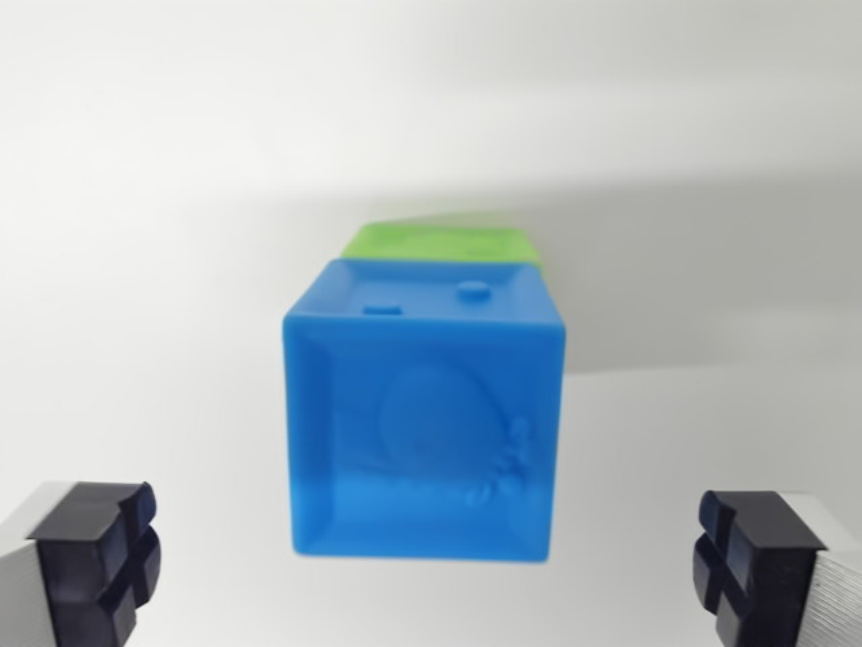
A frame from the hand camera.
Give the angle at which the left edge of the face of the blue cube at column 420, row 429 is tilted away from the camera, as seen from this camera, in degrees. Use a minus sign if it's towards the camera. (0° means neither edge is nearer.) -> 3
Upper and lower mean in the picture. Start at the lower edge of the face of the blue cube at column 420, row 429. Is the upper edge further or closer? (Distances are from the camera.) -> Closer
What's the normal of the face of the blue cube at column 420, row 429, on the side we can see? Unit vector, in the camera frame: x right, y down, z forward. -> (-0.03, 0.27, -0.96)
